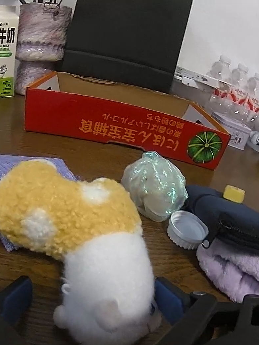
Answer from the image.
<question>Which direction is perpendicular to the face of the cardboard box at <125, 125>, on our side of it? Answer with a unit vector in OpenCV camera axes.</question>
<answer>[0.06, 0.54, -0.84]</answer>
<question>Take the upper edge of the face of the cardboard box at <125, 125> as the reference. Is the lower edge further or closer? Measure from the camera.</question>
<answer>Further.</answer>
